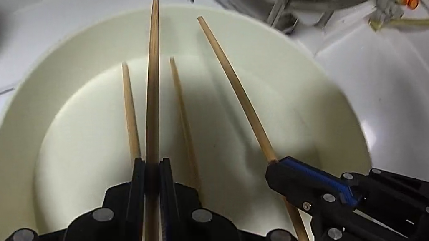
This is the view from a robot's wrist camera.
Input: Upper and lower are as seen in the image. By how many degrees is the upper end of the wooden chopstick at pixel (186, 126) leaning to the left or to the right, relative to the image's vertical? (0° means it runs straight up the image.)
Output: 11° left
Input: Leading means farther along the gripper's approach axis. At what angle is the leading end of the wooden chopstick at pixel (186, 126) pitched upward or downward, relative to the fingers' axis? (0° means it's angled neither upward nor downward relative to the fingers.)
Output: 45° up
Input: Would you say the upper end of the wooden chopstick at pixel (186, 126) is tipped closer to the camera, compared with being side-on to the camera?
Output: no
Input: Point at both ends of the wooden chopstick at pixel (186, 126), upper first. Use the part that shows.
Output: (171, 57) and (198, 196)
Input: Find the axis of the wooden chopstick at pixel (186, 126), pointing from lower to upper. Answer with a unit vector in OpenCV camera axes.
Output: x=-0.23, y=-0.90, z=0.38
